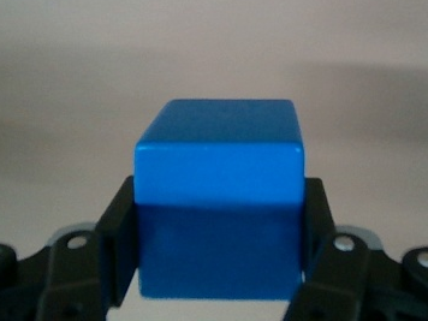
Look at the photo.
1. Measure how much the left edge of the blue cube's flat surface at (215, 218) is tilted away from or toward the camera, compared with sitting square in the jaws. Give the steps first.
Normal (right, down, forward): [-0.09, 0.35, -0.93]
Line between the fingertips: [1.00, 0.00, -0.09]
Result: 0 deg.
